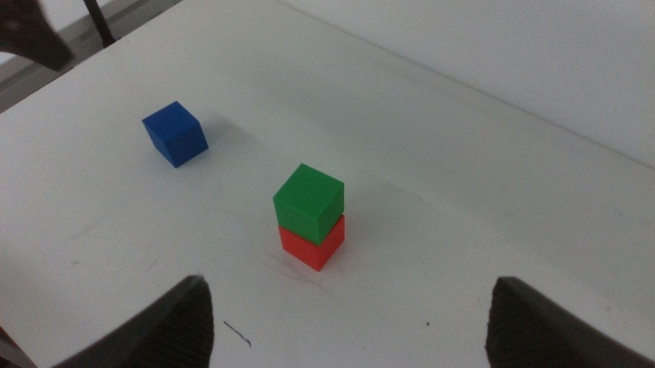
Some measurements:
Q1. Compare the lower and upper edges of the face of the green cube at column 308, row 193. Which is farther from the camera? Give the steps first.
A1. Normal (right, down, forward): (-0.03, -0.55, -0.83)
Result: upper

